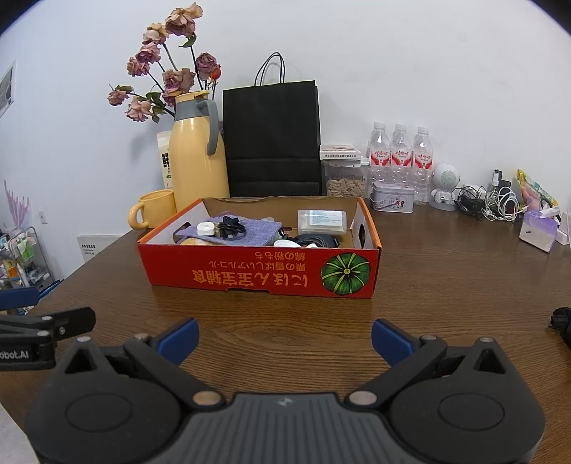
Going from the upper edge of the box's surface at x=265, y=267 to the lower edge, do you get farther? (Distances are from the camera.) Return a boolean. True
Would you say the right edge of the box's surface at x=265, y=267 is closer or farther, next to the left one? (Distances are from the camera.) Closer.
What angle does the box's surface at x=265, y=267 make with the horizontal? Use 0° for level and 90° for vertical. 88°.
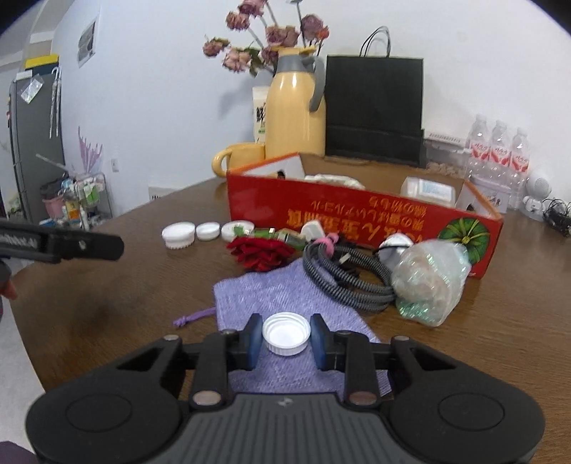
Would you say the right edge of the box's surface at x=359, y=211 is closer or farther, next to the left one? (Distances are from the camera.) Closer.
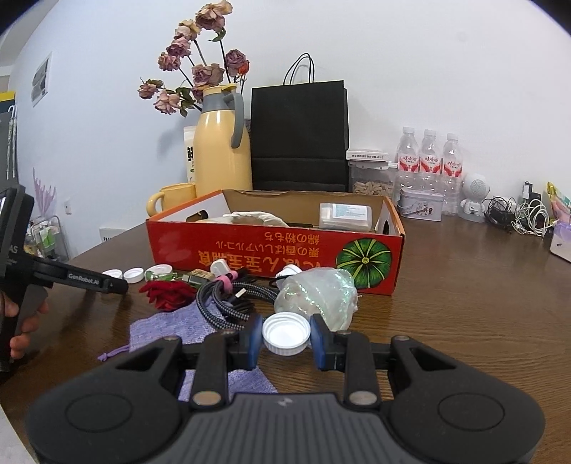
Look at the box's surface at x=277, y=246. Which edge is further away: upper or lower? The lower edge.
